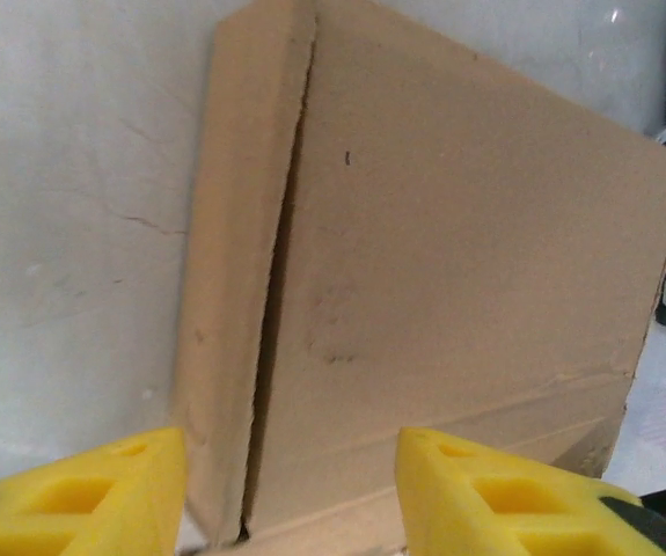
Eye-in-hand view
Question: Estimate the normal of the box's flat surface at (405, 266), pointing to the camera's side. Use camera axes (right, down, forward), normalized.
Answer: x=0.60, y=0.23, z=-0.76

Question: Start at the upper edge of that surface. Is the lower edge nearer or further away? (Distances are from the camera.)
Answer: Further away

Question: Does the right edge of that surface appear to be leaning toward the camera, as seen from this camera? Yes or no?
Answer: No

